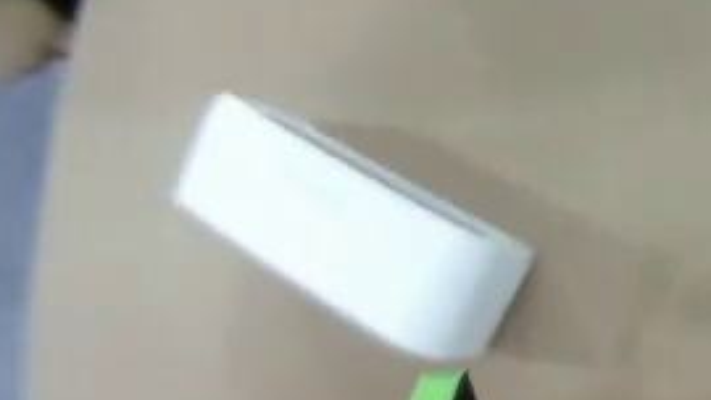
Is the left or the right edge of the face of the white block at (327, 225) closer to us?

right

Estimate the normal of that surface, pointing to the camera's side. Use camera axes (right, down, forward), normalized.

[-0.46, -0.13, -0.88]

